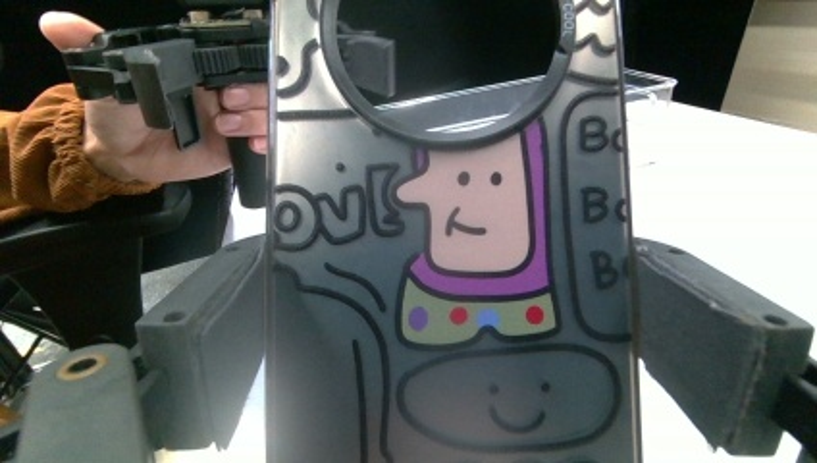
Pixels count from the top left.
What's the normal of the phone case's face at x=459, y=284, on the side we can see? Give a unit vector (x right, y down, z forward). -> [-0.06, -0.07, -1.00]
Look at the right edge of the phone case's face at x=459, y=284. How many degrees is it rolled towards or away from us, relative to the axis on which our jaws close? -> 4 deg towards.
